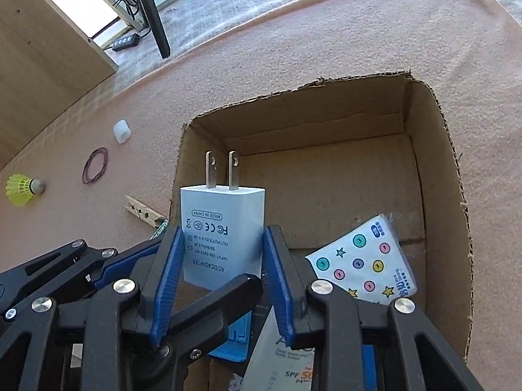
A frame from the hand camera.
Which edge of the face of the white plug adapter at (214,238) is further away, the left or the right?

Left

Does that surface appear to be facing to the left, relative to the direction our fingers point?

Yes

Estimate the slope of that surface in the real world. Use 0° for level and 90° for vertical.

22 degrees

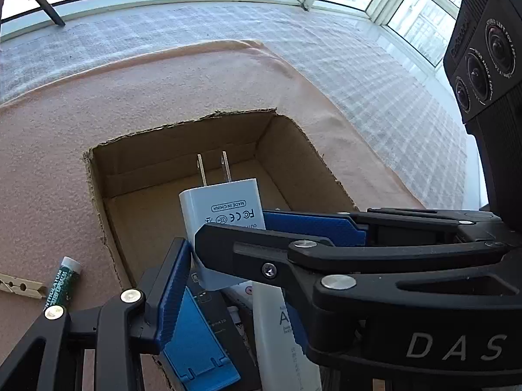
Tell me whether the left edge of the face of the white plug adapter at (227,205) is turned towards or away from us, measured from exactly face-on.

Towards

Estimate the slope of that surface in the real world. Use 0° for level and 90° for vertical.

21 degrees

